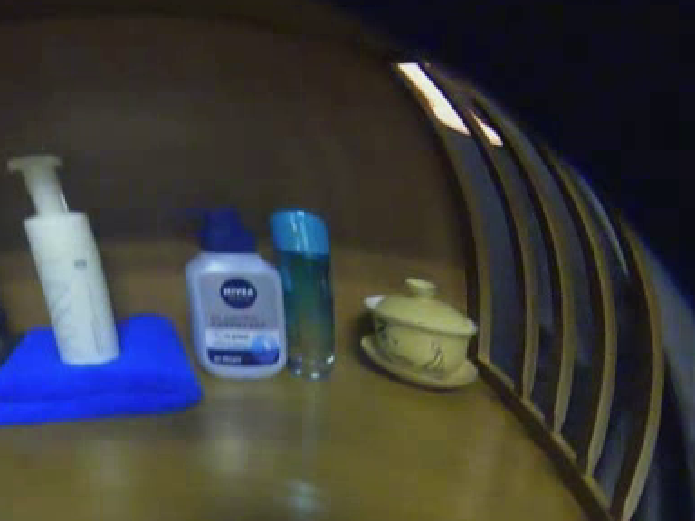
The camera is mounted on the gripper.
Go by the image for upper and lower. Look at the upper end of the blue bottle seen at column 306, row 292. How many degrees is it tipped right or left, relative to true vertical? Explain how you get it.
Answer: Ends: upper column 289, row 208; lower column 315, row 380
Axis, lower to upper (right, down, forward): (0.00, -0.98, -0.22)
Up: (0.05, -0.98, -0.21)
Result: 3 deg left
